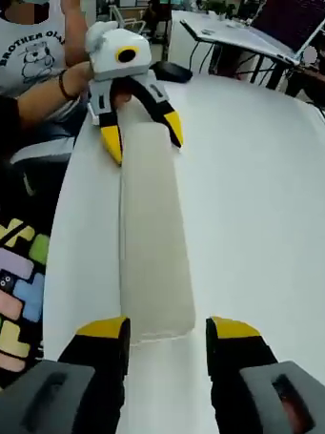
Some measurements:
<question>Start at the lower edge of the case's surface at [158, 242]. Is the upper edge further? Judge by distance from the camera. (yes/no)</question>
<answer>yes</answer>
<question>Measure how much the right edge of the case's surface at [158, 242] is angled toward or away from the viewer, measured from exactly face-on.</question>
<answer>away by 2 deg</answer>
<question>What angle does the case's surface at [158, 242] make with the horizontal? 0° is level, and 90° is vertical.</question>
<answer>0 deg</answer>
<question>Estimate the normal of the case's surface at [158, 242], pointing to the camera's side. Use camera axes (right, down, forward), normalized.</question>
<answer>(0.06, -0.46, -0.89)</answer>
